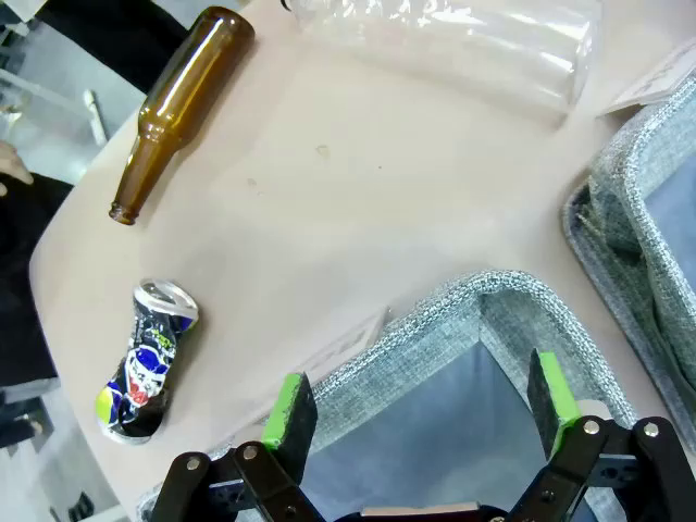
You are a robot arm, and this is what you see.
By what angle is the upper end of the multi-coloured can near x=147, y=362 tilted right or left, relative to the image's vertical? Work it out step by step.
Ends: upper x=176, y=284; lower x=122, y=442
Result: right by 19 deg
